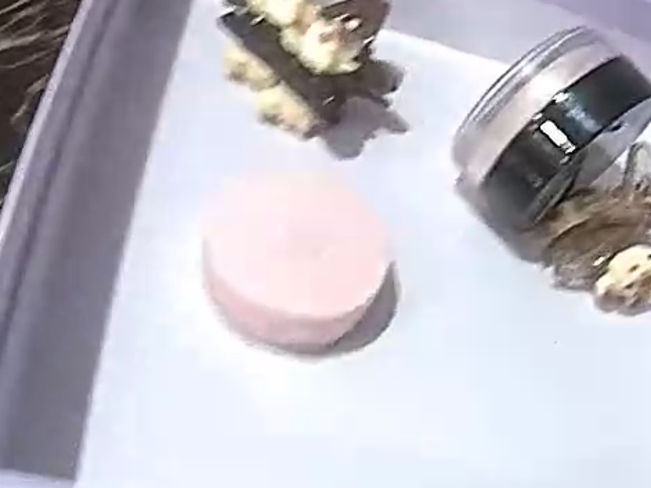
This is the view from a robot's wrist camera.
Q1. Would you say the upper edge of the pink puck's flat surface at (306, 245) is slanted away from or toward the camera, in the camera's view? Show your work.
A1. Normal (right, down, forward): x=0.28, y=-0.56, z=-0.78
Result: Away from the camera

